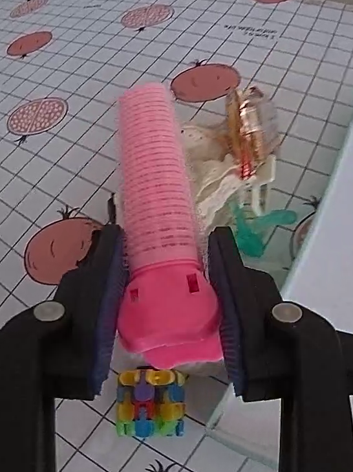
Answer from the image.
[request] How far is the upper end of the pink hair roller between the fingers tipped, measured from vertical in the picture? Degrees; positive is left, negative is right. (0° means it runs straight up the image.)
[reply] 6
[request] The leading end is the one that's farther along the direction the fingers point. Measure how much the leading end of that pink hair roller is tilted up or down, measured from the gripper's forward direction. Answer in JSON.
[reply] {"direction": "up", "degrees": 25}
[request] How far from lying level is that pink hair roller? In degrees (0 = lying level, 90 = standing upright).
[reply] 3 degrees
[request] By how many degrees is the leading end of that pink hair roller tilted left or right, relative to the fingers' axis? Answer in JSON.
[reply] {"direction": "left", "degrees": 5}
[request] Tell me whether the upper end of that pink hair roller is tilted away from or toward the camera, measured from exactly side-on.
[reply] away
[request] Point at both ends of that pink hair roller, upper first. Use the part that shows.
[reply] (145, 83) and (175, 367)
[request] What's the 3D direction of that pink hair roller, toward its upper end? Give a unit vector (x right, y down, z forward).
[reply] [-0.11, -0.81, 0.57]
